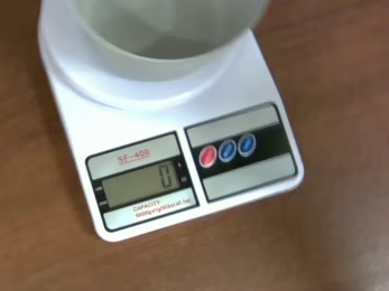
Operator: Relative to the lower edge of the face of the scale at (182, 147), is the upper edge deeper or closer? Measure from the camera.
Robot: deeper
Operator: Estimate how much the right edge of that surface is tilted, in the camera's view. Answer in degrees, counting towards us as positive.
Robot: -16
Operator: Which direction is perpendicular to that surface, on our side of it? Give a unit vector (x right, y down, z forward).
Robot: (0.30, -0.23, -0.93)
